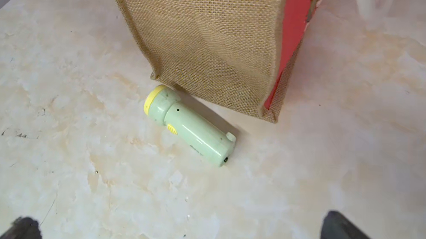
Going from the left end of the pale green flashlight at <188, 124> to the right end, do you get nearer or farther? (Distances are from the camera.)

Nearer.

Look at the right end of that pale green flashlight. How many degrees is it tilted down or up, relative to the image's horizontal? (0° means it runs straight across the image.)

Down by 39°.

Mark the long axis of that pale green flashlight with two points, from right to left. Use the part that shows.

<229, 157> and <150, 93>

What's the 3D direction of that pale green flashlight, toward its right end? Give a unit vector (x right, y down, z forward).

[0.79, 0.57, -0.22]

